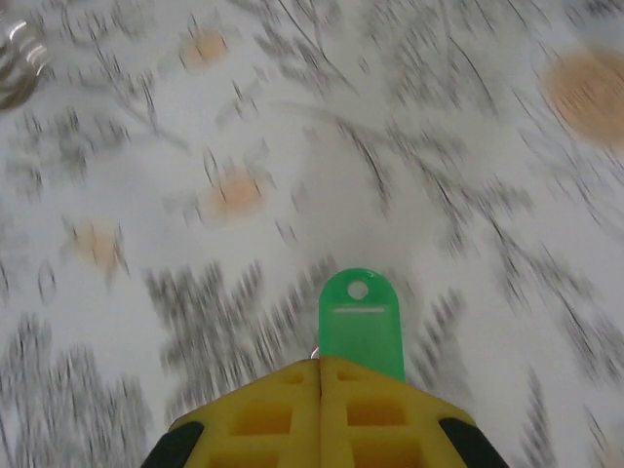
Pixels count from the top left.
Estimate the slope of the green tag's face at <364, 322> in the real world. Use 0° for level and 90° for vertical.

5 degrees.

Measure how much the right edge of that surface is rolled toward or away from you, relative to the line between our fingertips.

2 degrees away from me.

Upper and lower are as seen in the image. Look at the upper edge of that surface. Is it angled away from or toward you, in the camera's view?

Away from me.

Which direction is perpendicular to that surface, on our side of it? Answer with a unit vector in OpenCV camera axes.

[0.02, -0.39, -0.92]

